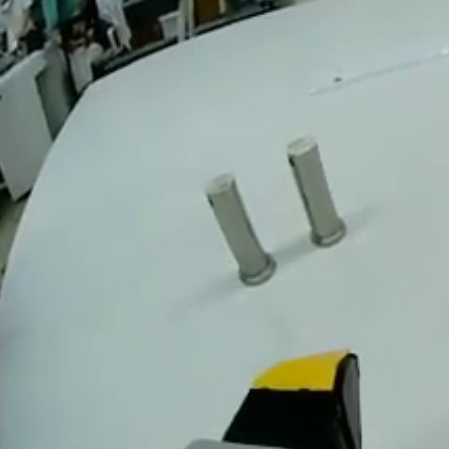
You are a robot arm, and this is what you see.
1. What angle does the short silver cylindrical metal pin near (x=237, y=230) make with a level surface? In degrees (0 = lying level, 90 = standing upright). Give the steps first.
Ends: upper (x=215, y=177); lower (x=263, y=282)
Axis, lower to upper (right, down, forward): x=-0.39, y=-0.77, z=-0.50
Up: x=-0.39, y=-0.76, z=-0.52
Result: 88°
